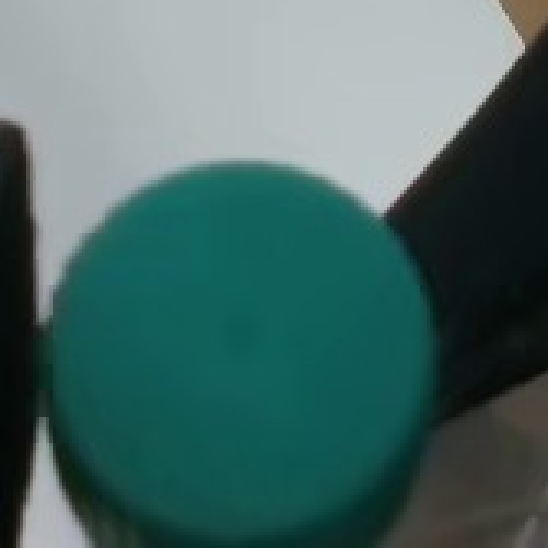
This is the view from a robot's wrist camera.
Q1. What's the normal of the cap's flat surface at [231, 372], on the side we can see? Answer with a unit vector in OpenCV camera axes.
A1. [0.01, -0.39, -0.92]

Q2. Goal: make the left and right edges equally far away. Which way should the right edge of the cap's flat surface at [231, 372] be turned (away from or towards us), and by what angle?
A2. 0°.

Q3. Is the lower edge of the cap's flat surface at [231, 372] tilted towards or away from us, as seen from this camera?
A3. Towards.

